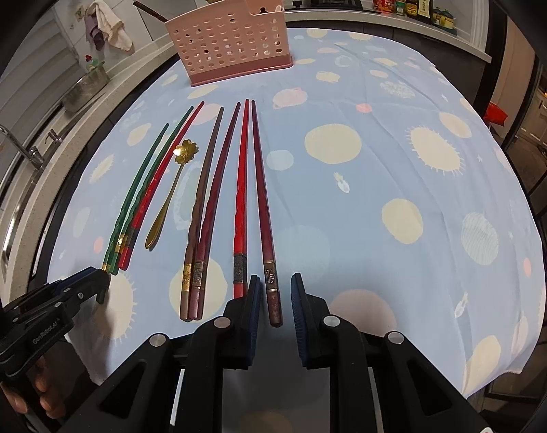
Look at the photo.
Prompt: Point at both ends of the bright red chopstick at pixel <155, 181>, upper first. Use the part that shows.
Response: <203, 101> and <122, 269>

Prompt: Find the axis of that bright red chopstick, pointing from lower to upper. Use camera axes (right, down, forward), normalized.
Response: [0.13, -0.87, 0.47]

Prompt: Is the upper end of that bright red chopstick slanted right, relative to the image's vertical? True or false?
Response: True

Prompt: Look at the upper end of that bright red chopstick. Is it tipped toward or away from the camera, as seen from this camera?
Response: Away from the camera

